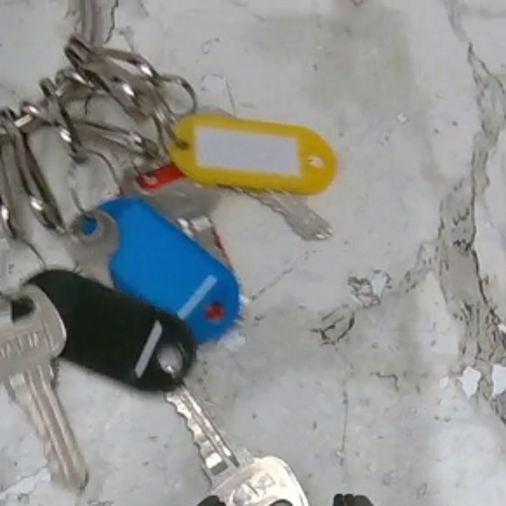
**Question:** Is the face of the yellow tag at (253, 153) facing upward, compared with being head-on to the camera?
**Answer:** Yes.

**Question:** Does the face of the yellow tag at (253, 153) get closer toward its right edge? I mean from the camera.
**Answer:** No.

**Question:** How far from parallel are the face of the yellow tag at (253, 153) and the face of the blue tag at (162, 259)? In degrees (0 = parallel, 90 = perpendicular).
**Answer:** 21°.

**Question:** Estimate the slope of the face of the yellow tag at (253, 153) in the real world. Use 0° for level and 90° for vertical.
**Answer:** 5°.

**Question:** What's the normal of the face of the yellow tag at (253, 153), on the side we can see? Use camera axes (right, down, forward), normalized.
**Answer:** x=0.16, y=-0.43, z=-0.89

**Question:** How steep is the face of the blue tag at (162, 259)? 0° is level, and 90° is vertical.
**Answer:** 18°.

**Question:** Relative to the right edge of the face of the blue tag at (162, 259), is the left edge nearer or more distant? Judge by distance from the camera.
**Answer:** More distant.

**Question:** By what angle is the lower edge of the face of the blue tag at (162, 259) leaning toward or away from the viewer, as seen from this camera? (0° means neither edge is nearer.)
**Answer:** Toward by 24°.

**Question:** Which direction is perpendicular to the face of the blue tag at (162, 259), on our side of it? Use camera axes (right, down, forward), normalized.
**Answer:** x=-0.20, y=-0.40, z=-0.89

